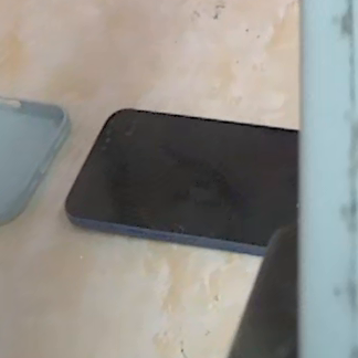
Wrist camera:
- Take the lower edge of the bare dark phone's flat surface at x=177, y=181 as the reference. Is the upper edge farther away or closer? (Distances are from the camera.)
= Farther away.
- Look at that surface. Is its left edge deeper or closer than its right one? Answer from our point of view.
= Deeper.
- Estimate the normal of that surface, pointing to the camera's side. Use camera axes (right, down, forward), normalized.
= (-0.22, -0.58, -0.79)
